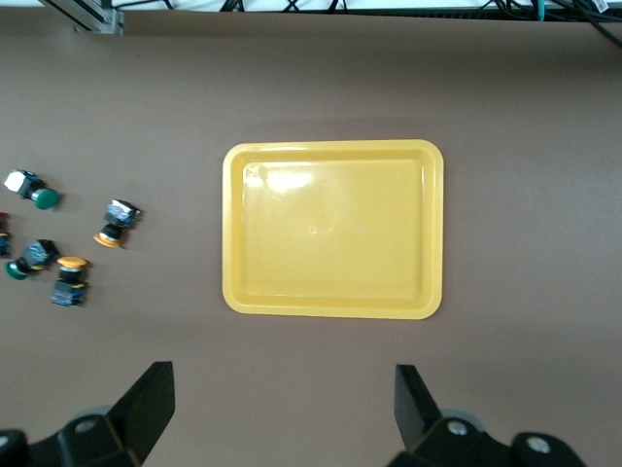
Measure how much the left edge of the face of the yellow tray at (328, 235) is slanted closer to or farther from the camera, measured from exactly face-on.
farther by 5 deg
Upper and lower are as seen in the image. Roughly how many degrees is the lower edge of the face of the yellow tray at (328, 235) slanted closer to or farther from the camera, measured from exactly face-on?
farther by 1 deg
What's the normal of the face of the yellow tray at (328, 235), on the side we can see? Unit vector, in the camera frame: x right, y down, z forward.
x=-0.14, y=0.01, z=-0.99
